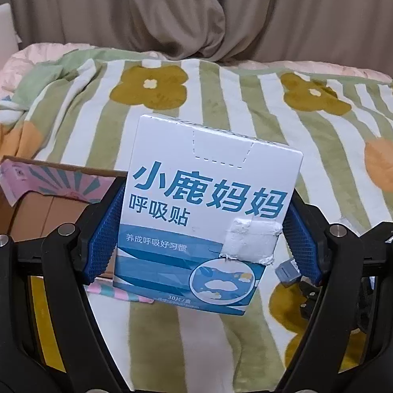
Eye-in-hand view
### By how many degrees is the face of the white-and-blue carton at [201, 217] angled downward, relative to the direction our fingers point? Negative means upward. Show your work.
Normal (right, down, forward): x=-0.08, y=0.29, z=-0.96
Fingers: x=0.02, y=-0.56, z=0.83
Result: -17

